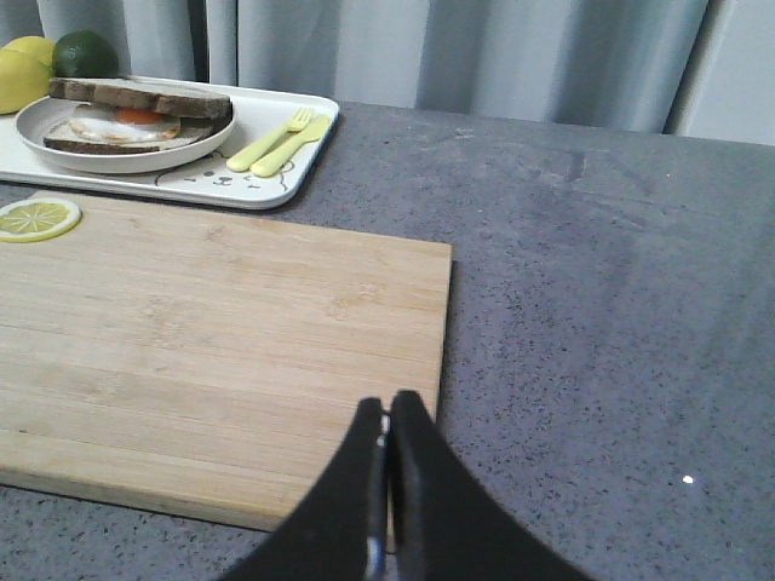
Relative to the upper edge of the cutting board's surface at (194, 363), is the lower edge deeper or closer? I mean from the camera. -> Closer
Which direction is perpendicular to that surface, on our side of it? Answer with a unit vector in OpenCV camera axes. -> [0.07, -0.80, -0.60]
